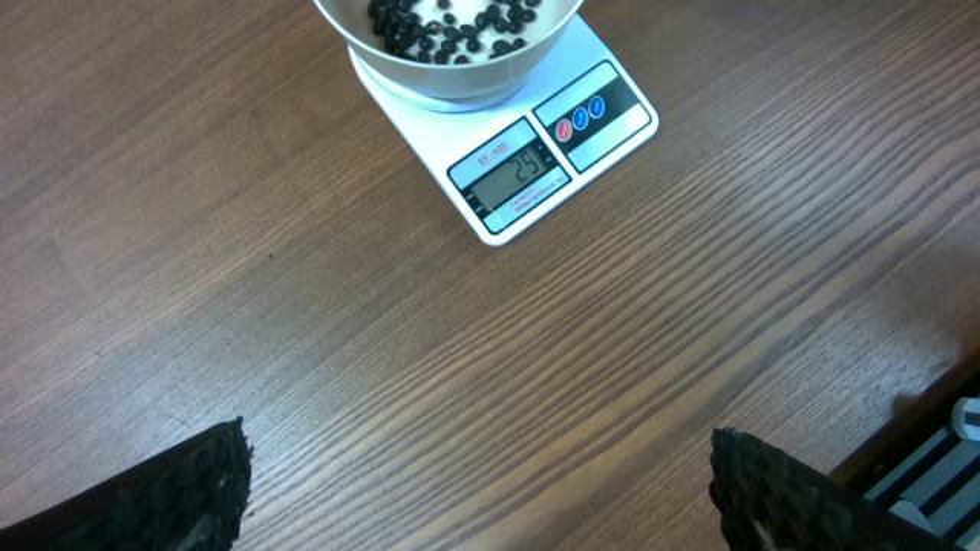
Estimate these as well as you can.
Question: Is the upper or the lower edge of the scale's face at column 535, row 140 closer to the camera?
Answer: lower

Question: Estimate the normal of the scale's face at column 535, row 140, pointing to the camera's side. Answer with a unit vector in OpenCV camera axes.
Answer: (0.06, -0.09, -0.99)

